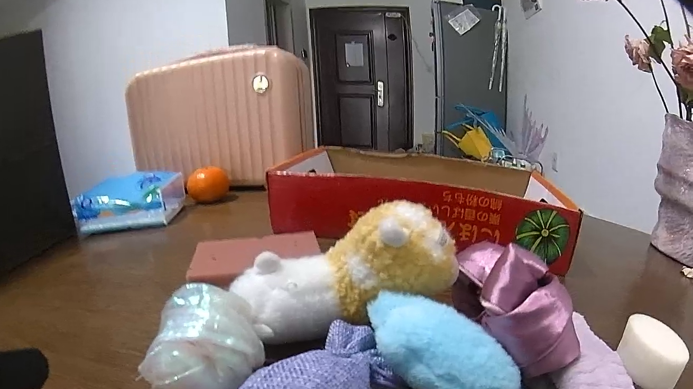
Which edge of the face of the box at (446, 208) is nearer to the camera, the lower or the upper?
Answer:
the upper edge
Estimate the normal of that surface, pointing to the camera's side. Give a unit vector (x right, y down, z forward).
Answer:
(-0.21, 0.26, -0.94)
